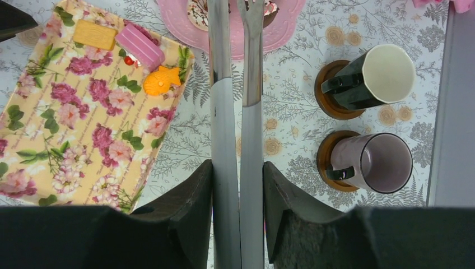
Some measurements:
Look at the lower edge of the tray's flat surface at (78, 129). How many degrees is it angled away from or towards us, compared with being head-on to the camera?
Towards by 5 deg.
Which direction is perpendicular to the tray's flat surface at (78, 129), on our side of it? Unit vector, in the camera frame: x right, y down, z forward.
[0.17, -0.06, -0.98]
